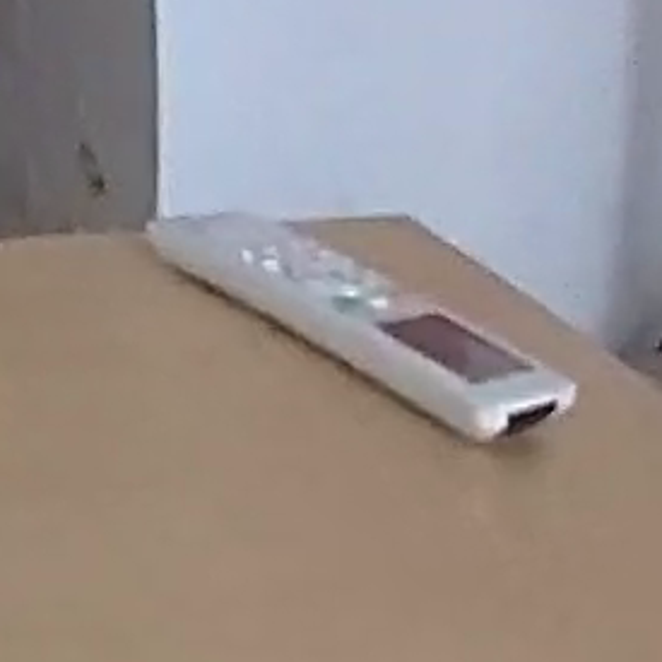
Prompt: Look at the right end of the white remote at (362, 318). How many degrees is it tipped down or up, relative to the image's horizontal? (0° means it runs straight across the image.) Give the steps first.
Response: Ends: right (560, 434); left (157, 211)
Result: 29° down

